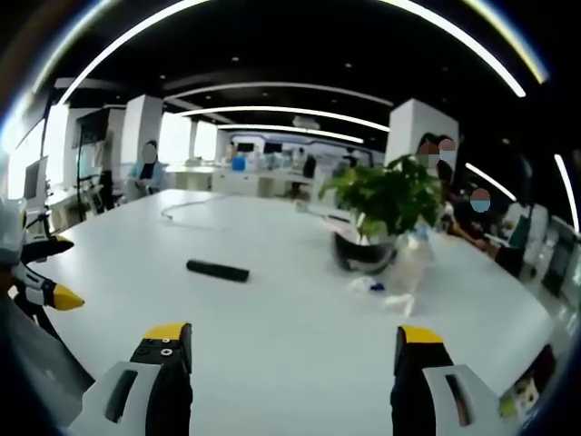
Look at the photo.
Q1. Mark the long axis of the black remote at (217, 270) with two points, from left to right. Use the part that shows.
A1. (187, 263) and (248, 277)

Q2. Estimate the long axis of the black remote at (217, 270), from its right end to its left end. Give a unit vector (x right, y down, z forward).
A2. (-0.99, -0.15, 0.05)

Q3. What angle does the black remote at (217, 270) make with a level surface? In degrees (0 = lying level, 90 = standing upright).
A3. 0 deg

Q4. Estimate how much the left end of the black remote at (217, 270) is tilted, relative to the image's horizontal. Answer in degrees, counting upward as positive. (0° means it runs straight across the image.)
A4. 13

